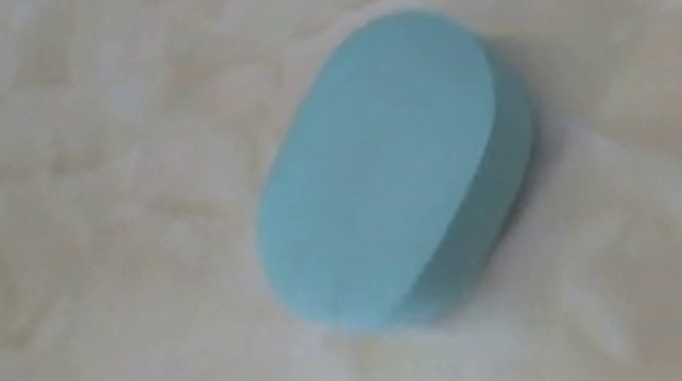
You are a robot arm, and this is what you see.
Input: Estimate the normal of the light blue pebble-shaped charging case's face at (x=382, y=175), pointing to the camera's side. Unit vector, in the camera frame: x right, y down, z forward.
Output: (-0.56, -0.16, -0.81)
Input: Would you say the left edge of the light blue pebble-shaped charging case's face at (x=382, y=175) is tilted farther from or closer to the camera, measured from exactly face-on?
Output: Farther.
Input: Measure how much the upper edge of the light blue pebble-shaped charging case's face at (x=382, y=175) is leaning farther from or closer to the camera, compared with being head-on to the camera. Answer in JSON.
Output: {"direction": "farther", "degrees": 12}
